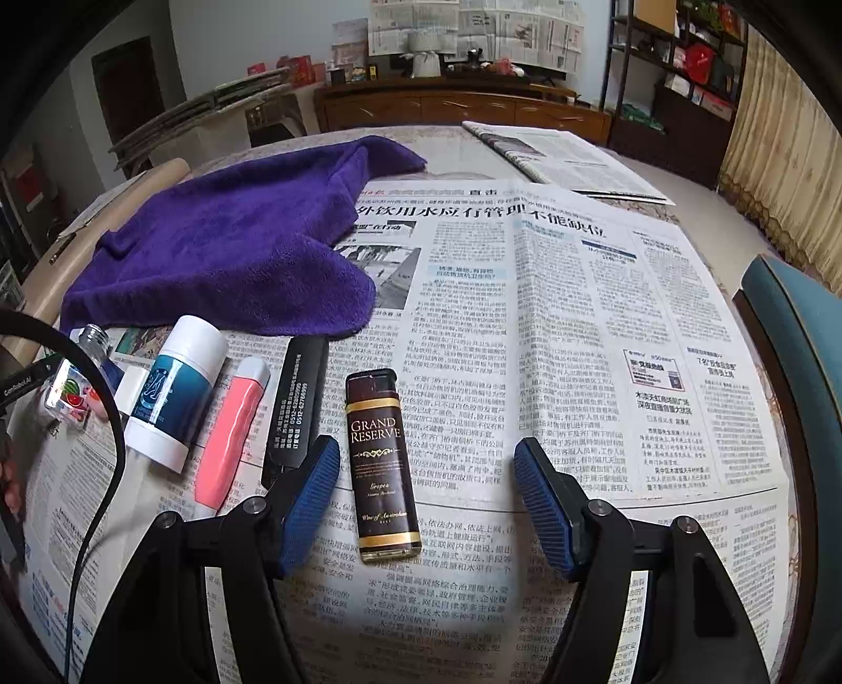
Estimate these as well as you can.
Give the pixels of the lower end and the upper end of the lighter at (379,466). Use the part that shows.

(392,561) and (370,369)

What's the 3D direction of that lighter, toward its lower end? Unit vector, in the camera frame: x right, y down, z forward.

x=0.15, y=0.78, z=-0.61

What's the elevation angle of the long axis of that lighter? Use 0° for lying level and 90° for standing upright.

1 degree

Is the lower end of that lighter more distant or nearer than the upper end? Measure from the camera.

nearer

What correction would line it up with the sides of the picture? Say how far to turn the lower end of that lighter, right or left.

turn it left by 7 degrees

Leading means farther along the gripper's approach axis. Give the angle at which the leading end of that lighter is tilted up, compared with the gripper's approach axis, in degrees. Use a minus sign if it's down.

40

